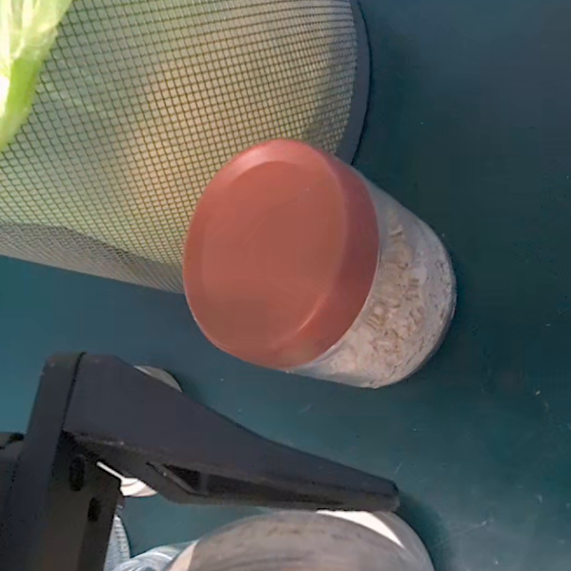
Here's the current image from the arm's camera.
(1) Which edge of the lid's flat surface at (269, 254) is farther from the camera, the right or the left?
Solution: The left edge.
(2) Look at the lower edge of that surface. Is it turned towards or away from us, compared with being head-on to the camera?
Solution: Towards us.
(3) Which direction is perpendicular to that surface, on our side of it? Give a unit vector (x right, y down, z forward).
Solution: x=-0.54, y=-0.20, z=-0.82
